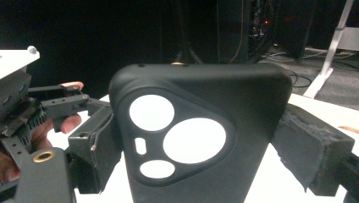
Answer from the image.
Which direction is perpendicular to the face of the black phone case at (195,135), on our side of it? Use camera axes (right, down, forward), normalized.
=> (0.11, 0.44, -0.89)
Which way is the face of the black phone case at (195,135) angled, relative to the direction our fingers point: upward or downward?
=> down
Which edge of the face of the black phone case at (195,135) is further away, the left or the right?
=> right
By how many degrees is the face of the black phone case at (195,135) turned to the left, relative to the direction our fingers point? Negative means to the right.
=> -6
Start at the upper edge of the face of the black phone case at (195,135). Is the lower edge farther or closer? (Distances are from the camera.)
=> farther
